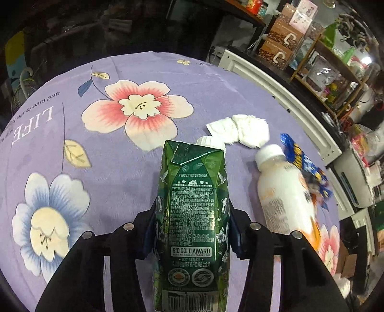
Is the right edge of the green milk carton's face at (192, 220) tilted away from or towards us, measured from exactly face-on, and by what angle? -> 3 degrees away
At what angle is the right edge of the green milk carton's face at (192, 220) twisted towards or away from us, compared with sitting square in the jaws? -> 2 degrees away
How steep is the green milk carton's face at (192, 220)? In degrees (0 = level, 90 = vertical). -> 13 degrees
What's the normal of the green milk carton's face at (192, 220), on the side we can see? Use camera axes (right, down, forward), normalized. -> [0.05, -0.50, -0.86]
